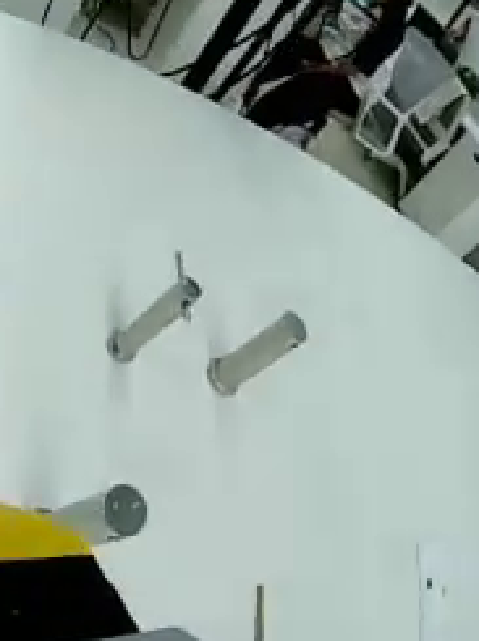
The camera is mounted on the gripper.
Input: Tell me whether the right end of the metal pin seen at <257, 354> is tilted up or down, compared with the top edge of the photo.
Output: Up.
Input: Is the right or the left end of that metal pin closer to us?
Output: Right.
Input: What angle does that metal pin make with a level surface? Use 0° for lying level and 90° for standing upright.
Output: 89 degrees.
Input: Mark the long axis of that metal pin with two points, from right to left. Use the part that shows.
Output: <302, 323> and <211, 384>
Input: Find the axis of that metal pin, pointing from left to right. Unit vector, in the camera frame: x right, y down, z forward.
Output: (0.68, -0.48, -0.56)
